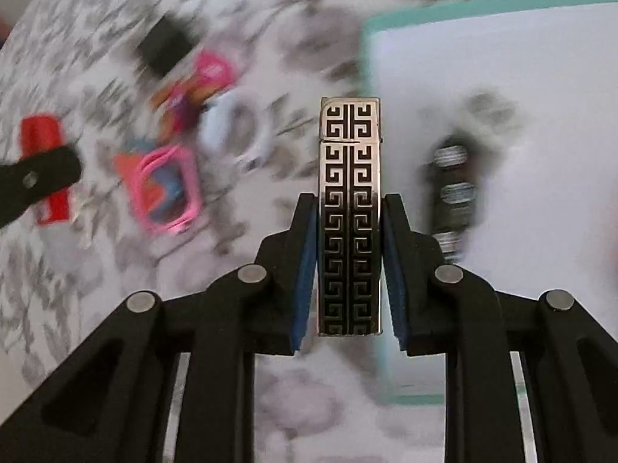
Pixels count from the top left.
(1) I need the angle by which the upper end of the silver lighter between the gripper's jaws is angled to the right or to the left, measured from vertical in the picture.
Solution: 1 degree to the right
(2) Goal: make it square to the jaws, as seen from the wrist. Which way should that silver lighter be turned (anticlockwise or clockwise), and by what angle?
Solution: turn it 1 degree anticlockwise
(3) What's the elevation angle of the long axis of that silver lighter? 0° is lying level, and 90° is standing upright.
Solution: 10 degrees
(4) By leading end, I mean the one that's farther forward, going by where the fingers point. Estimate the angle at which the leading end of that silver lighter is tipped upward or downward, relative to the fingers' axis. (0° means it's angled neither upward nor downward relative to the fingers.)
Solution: 56 degrees upward
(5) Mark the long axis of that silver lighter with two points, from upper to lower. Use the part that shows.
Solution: x=352, y=97 and x=347, y=337
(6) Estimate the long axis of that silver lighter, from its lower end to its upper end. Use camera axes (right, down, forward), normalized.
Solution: (0.04, -1.00, -0.01)
